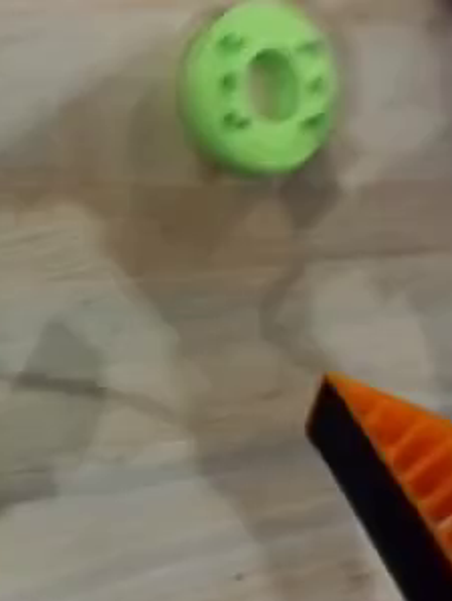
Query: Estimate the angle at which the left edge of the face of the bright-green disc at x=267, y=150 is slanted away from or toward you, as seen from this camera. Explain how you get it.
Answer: Normal (right, down, forward): x=0.63, y=-0.05, z=-0.78
Result: Toward by 42°.
